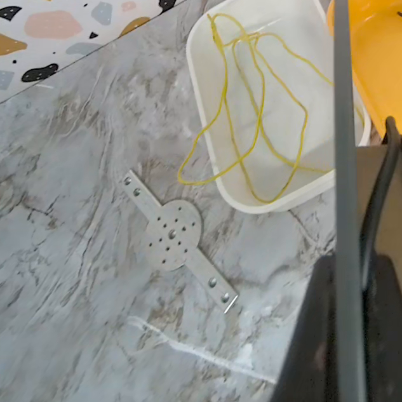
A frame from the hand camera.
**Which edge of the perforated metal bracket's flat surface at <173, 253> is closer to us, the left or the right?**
the right edge

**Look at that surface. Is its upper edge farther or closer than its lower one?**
farther

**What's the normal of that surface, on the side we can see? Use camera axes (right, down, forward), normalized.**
(-0.49, -0.21, -0.85)

